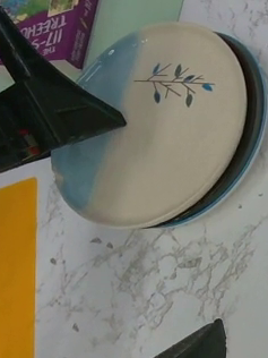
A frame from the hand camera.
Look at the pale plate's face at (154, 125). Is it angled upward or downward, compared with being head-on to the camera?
up
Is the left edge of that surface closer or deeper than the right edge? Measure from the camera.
deeper
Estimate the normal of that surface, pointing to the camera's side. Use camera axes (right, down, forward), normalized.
x=-0.63, y=-0.36, z=-0.69
